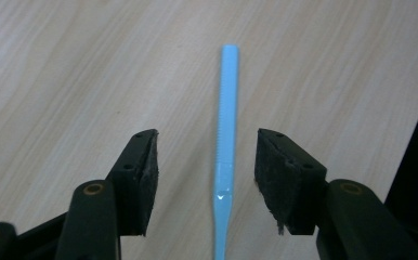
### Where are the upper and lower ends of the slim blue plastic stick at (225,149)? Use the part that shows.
(231,44) and (219,259)

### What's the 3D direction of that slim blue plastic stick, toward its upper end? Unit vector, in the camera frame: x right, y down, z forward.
x=0.06, y=-0.98, z=0.17

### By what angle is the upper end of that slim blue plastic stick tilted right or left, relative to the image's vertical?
3° right

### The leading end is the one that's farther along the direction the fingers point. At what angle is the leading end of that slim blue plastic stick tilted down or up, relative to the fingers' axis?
63° up

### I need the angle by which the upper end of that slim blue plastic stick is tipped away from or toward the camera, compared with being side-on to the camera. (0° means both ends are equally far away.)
6° away

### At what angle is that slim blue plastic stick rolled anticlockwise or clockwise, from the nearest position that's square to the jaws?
5° clockwise

